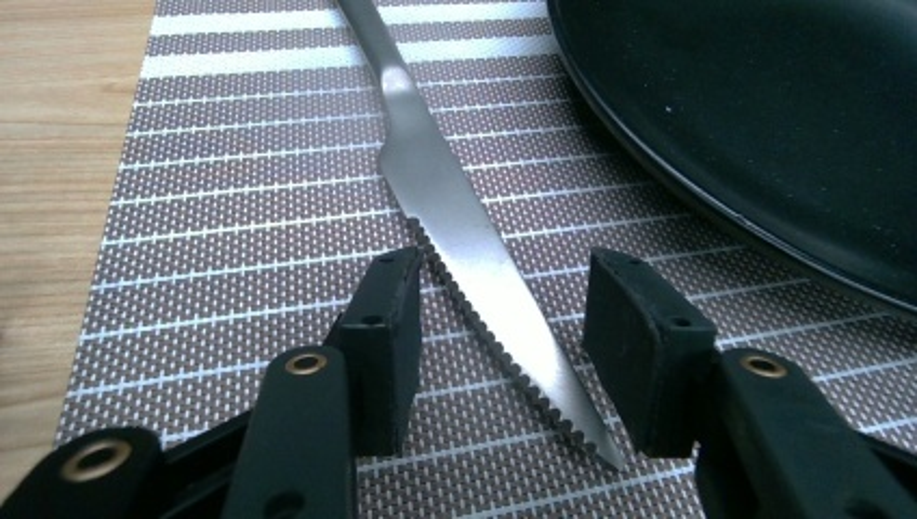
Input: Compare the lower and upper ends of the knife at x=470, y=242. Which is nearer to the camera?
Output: the lower end
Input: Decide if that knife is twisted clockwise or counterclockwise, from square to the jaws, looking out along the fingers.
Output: counterclockwise
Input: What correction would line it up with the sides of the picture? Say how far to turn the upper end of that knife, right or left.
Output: turn it right by 28 degrees
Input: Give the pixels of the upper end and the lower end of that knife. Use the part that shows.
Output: x=341, y=0 and x=595, y=479
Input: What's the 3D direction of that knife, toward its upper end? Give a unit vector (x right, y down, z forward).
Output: [-0.40, -0.80, 0.45]
